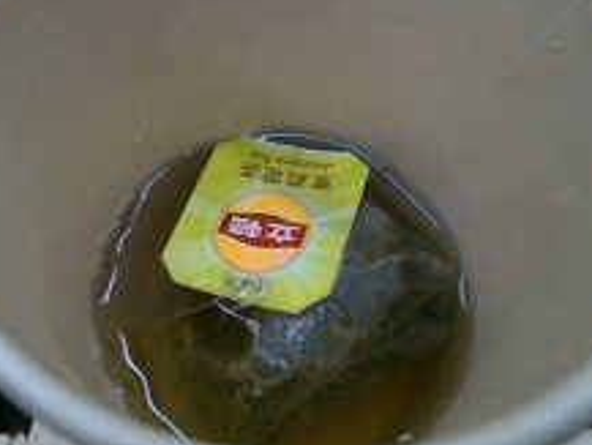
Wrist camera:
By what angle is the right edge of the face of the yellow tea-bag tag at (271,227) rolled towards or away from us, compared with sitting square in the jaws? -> 8 deg towards
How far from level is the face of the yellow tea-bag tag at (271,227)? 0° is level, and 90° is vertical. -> 5 deg
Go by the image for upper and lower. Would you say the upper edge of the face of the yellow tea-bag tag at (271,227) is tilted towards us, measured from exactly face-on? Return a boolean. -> False
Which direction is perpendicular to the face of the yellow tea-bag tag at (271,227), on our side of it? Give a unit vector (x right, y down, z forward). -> (0.00, -0.46, -0.89)
